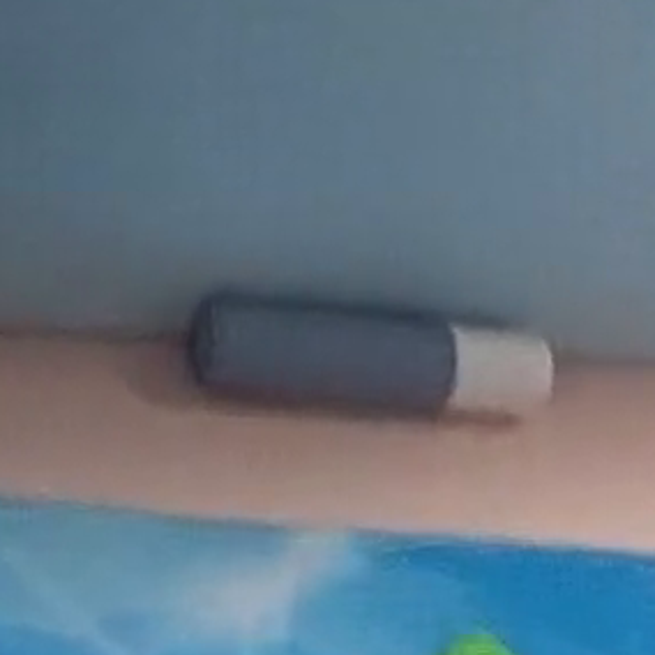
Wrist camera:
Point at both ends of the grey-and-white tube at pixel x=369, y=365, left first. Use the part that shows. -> x=185, y=346 and x=554, y=382
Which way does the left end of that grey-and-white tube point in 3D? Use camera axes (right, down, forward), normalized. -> x=-0.94, y=-0.10, z=-0.32
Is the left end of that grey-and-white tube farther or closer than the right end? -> closer
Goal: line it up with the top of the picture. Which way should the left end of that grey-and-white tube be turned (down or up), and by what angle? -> turn it down by 6 degrees
